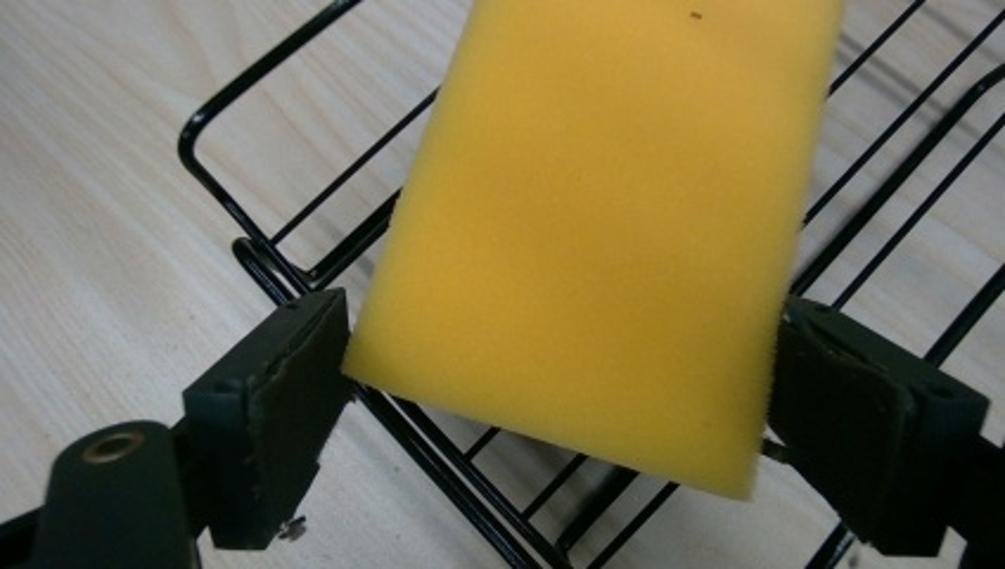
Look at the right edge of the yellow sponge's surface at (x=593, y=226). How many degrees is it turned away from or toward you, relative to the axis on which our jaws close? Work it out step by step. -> Normal (right, down, forward): x=-0.01, y=-0.10, z=-1.00
Line between the fingertips: x=1.00, y=0.01, z=0.01
Result: 1° toward
